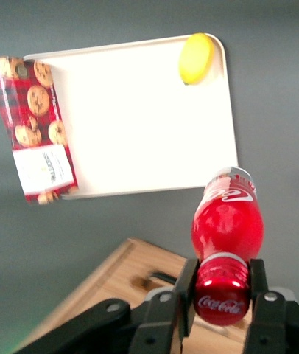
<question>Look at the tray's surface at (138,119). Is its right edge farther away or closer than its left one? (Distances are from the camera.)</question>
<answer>closer</answer>
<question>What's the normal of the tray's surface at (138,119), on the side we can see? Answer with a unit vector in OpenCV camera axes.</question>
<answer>(-0.32, 0.25, -0.91)</answer>
